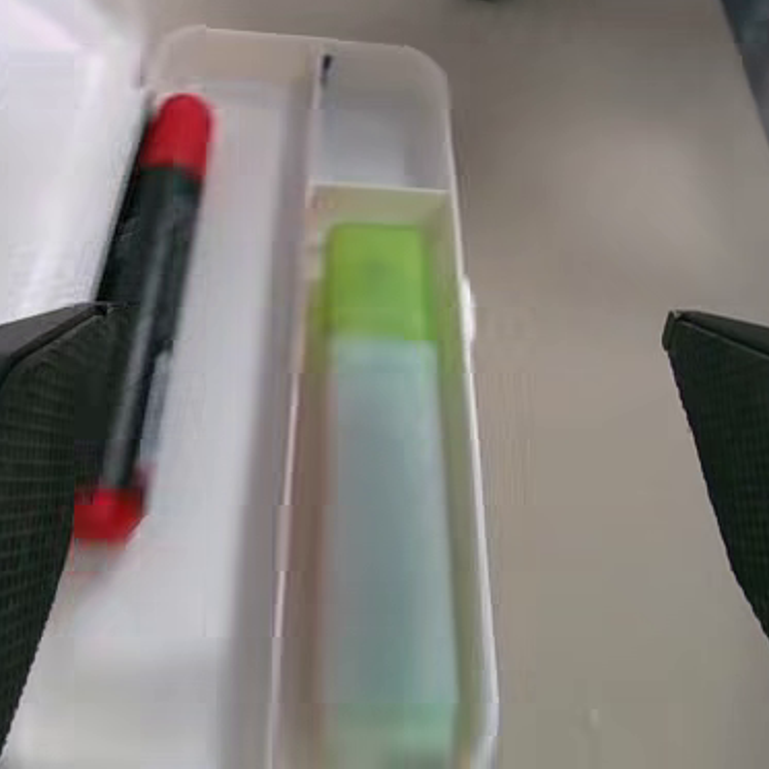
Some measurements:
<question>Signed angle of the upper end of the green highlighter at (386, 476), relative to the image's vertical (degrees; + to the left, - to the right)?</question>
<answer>2</answer>
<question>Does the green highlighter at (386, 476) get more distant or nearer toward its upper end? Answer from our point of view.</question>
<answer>more distant</answer>
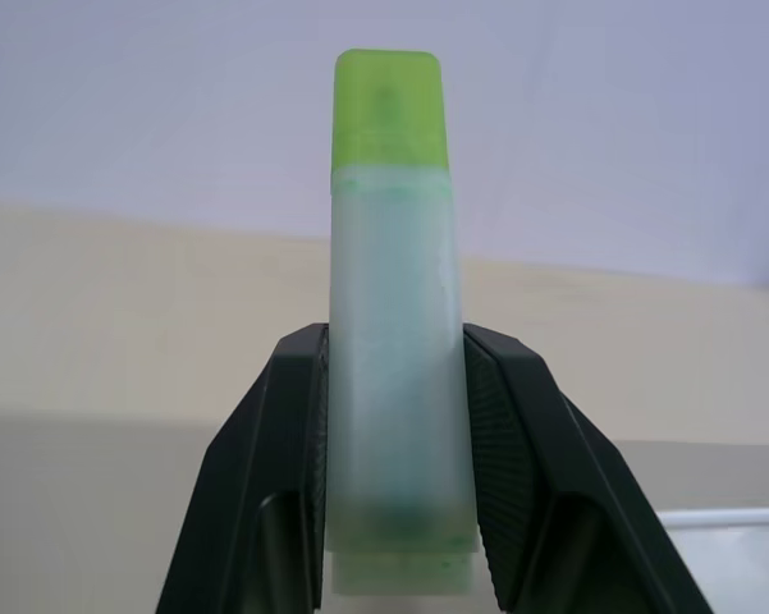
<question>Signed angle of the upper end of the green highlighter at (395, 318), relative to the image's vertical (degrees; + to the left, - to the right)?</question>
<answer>2</answer>
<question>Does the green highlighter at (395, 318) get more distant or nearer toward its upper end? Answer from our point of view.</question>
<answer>more distant</answer>
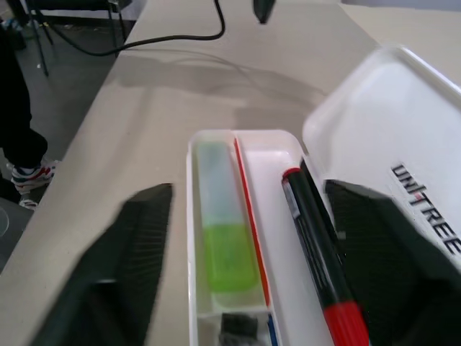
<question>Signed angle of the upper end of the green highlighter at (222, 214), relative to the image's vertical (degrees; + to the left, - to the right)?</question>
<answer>7</answer>
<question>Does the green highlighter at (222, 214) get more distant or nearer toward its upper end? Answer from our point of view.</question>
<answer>more distant</answer>
